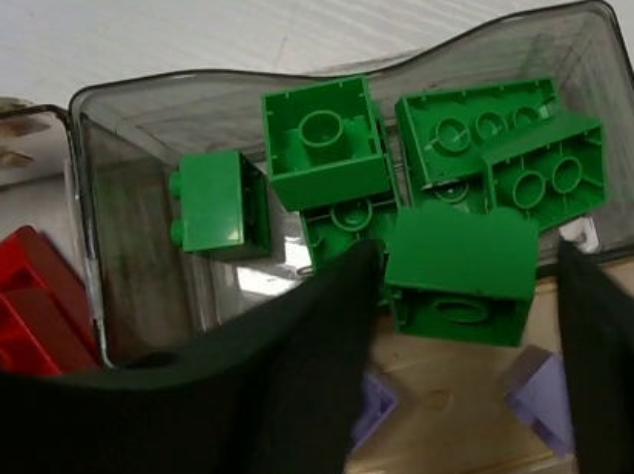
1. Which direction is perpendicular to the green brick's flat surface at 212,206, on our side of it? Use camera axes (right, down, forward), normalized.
[-0.18, -0.14, -0.97]
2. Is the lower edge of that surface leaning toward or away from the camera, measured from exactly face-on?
toward
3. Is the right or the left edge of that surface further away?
left
